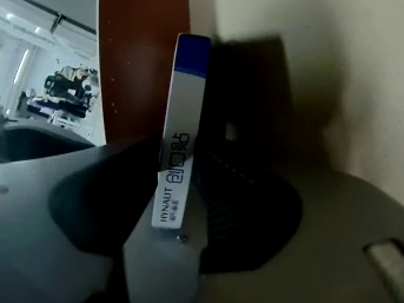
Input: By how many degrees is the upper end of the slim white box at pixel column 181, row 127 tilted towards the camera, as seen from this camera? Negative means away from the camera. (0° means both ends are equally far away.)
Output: 22
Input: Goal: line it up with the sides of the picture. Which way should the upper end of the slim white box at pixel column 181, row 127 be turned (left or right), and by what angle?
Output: Turn it left by 9°
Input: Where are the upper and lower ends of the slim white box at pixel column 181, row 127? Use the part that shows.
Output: column 195, row 35 and column 164, row 229
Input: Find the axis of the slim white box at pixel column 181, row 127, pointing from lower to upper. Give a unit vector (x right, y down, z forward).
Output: (0.16, -0.91, -0.39)
